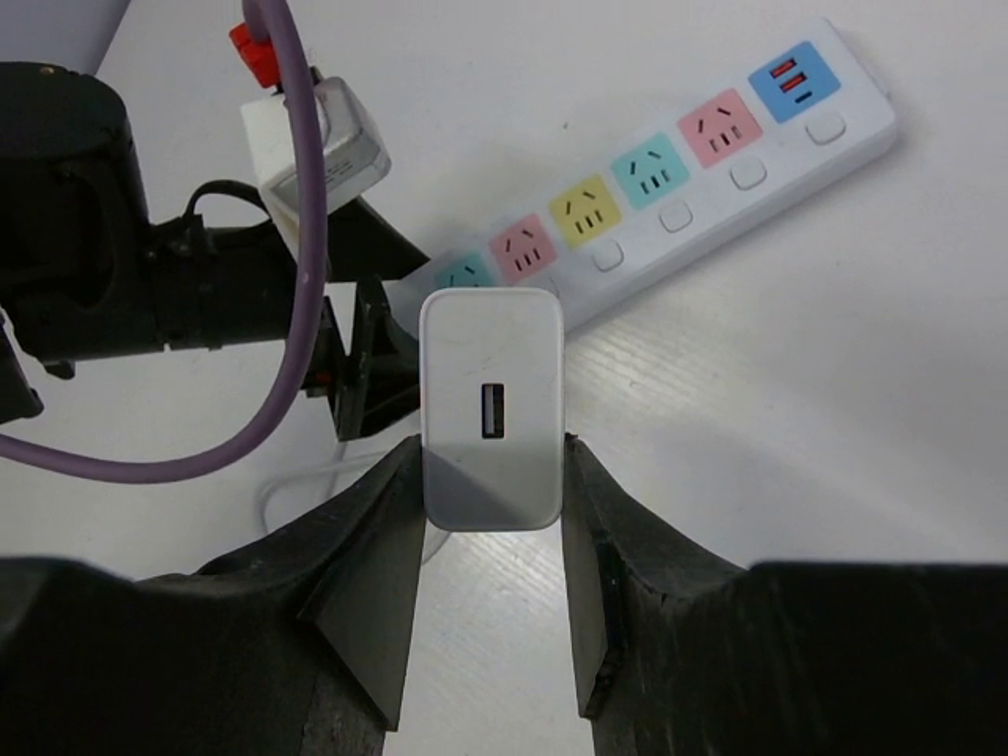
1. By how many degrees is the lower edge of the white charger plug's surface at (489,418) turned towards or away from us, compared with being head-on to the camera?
11 degrees away
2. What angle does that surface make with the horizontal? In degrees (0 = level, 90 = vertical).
29 degrees
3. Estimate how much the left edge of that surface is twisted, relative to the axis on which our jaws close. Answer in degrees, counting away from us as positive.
-3
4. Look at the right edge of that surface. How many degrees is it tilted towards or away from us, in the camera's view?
0 degrees
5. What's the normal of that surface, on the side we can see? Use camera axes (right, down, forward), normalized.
x=0.02, y=0.13, z=-0.99
